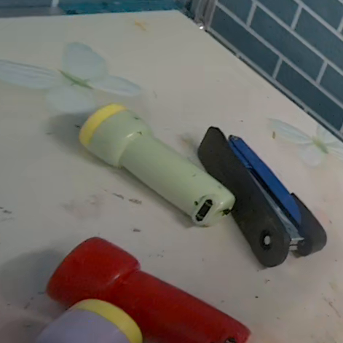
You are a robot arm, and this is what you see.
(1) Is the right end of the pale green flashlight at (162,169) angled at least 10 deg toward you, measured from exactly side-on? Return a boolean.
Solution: True
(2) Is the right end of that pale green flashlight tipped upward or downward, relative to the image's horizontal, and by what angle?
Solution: Downward by 36 deg
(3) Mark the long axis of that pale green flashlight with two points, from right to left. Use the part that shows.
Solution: (226,216) and (90,116)
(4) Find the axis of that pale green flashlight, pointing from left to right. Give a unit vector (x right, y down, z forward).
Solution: (0.70, 0.59, -0.40)
